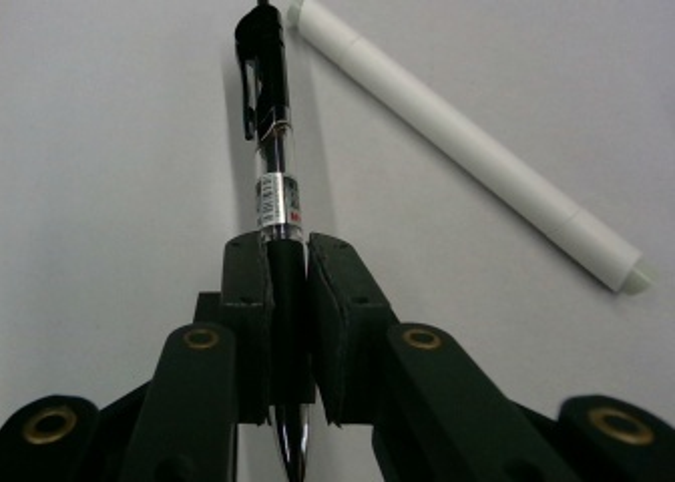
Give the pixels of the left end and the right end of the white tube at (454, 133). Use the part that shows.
(292, 5) and (645, 286)
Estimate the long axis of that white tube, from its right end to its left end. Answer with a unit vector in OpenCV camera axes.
[-0.71, -0.69, 0.11]
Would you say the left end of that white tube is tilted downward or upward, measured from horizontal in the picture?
Up
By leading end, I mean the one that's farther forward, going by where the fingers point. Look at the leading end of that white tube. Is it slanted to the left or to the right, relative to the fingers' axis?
Left
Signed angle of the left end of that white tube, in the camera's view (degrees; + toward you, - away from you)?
-6
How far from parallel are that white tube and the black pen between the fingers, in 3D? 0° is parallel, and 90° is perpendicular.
39°
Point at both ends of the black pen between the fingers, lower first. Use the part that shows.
(301, 480) and (258, 1)
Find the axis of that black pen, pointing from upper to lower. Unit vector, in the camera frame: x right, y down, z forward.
[0.13, 0.93, -0.33]
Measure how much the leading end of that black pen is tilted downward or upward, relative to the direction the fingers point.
Up by 51°
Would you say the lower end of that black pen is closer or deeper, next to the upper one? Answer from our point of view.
Closer
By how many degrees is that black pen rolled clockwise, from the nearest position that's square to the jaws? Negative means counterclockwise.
-5
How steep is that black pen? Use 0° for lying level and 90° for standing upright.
0°
